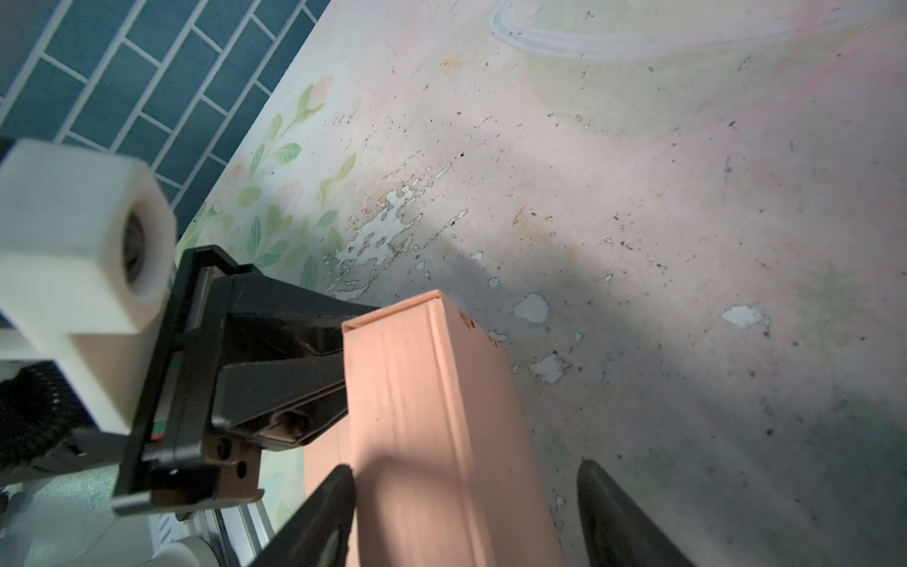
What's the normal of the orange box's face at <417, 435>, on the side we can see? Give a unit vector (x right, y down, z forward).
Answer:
[-0.27, -0.39, -0.88]
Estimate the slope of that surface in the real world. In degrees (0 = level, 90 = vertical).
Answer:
12°.
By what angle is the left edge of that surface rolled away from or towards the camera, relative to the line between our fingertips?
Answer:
Away from the camera by 15°.
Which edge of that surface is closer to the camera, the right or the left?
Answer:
The right edge.
